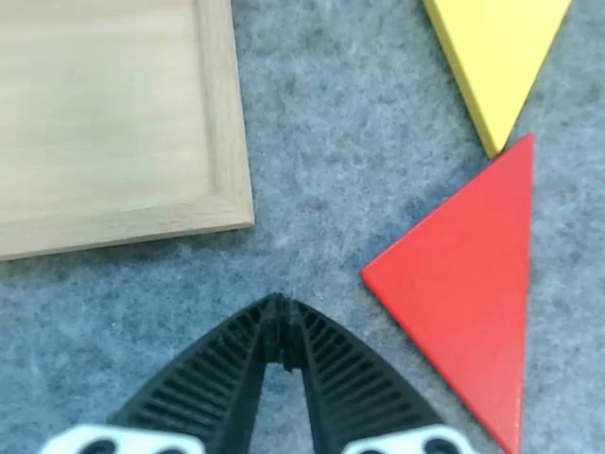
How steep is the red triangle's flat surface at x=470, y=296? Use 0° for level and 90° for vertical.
1 degree
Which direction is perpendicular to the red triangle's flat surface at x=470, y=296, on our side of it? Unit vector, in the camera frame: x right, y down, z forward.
(-0.07, -0.16, -0.98)
